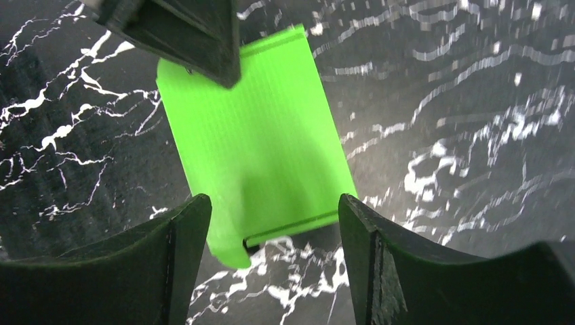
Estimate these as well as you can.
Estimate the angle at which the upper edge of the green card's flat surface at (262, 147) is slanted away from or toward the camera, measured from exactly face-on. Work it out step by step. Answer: Normal (right, down, forward): [-0.05, -0.01, -1.00]
Result: 3° away
